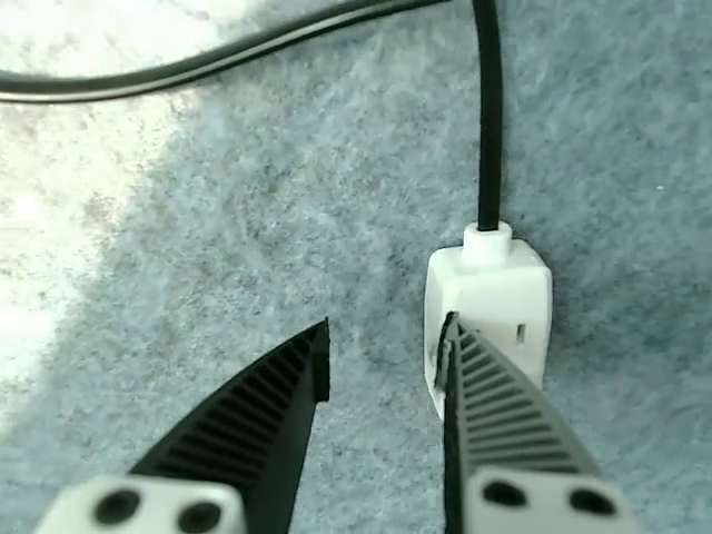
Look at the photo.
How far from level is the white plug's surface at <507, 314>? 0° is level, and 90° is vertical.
12 degrees

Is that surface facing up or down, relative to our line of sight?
down

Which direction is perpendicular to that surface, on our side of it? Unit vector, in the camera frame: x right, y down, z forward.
x=0.00, y=0.37, z=-0.93

